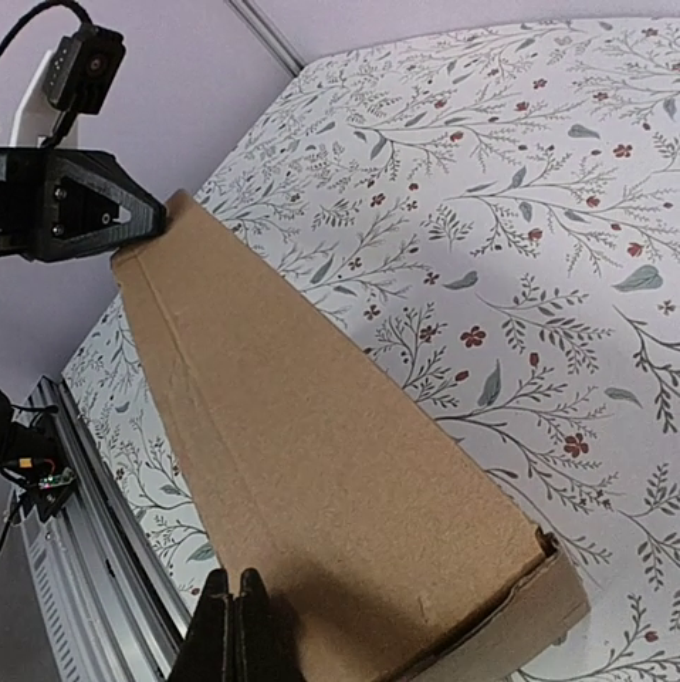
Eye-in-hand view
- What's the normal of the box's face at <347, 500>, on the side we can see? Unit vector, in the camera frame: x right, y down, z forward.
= x=-0.52, y=-0.53, z=-0.67
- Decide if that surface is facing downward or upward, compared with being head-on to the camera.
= Up.
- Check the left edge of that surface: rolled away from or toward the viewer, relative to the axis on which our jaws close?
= Away.
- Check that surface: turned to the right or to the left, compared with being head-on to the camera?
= Left.
